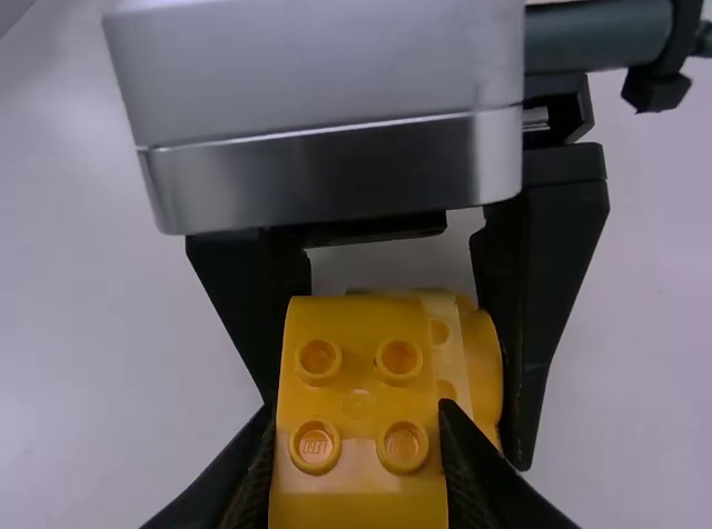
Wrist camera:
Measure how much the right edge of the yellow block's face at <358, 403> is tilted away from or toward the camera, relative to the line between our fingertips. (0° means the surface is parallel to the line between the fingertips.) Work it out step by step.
Normal (right, down, forward): x=0.03, y=-0.59, z=-0.81
Line between the fingertips: x=1.00, y=-0.01, z=-0.01
Result: 3 degrees away

